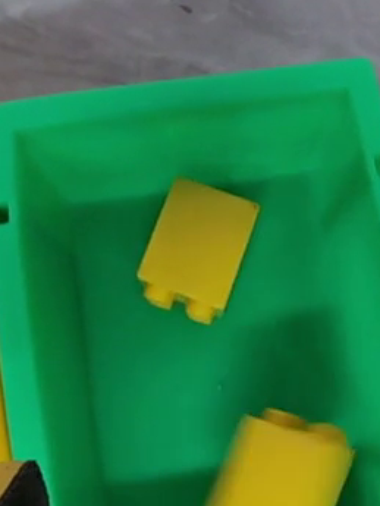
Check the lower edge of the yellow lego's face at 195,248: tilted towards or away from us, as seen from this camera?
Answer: towards
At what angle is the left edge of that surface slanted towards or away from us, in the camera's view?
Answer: 1° away
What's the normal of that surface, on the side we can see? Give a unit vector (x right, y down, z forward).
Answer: (-0.03, -0.16, -0.99)
